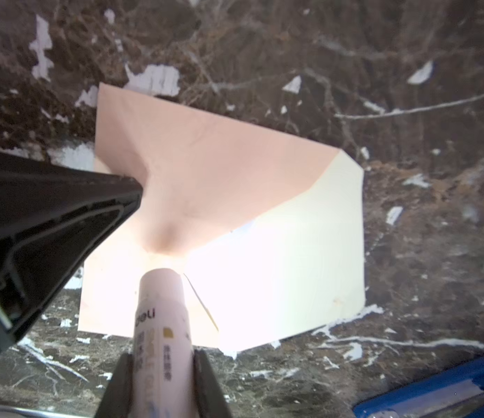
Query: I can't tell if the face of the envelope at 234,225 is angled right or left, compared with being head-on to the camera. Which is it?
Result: right
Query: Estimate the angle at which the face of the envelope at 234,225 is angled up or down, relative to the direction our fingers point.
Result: 4° down
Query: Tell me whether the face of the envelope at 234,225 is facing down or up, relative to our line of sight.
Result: down
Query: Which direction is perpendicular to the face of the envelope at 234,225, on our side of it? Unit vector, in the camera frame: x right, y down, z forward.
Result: x=0.28, y=0.52, z=-0.81
